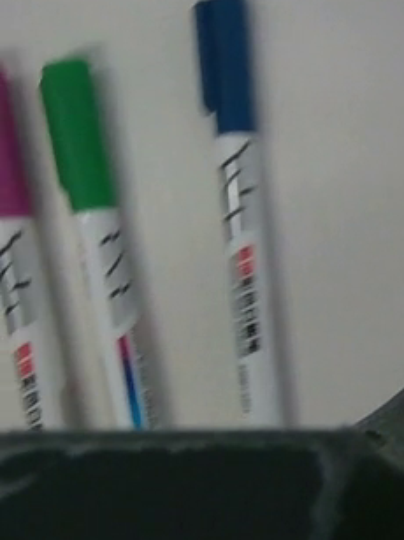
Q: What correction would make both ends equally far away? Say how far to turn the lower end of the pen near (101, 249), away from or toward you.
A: Turn it toward me by 1°.
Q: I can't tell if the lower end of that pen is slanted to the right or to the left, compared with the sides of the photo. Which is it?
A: To the right.
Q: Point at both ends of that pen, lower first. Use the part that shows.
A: (140, 430) and (61, 59)
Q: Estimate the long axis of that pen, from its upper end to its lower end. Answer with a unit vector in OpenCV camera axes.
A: x=0.19, y=0.98, z=0.07
